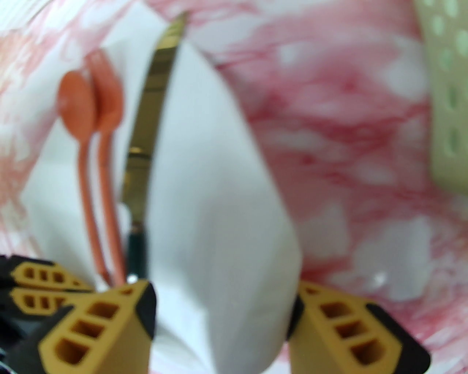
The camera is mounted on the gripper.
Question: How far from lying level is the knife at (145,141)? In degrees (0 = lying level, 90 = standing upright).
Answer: 2 deg

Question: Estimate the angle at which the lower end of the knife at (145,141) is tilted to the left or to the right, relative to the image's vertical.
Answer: To the left by 10 deg

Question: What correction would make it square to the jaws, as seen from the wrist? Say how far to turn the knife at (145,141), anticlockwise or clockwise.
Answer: Turn it anticlockwise by 12 deg

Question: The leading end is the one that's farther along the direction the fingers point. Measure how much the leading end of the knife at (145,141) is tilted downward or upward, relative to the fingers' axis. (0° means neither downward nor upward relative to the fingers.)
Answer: Upward by 69 deg

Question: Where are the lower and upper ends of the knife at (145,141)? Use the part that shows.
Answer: (131,277) and (177,10)

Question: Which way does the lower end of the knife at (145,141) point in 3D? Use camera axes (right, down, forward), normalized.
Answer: (-0.19, 0.97, 0.14)

